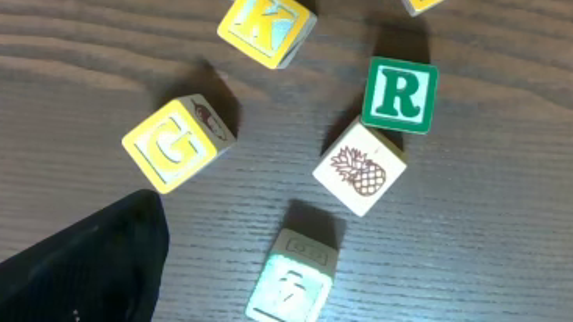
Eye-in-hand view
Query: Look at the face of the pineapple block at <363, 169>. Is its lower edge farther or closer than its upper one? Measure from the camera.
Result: Farther.
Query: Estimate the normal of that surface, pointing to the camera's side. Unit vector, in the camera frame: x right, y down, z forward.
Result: [-0.16, 0.20, -0.97]
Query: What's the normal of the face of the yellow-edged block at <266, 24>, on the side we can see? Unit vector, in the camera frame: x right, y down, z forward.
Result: [-0.16, 0.21, -0.97]
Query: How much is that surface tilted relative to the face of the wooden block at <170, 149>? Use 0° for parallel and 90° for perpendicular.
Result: 1 deg.
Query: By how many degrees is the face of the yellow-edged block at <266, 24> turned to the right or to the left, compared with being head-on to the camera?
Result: 11 deg left.
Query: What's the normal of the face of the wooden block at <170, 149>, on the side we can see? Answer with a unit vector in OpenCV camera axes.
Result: [-0.16, 0.19, -0.97]
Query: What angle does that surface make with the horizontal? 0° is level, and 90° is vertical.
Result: 1 deg.
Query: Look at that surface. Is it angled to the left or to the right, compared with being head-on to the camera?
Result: Left.
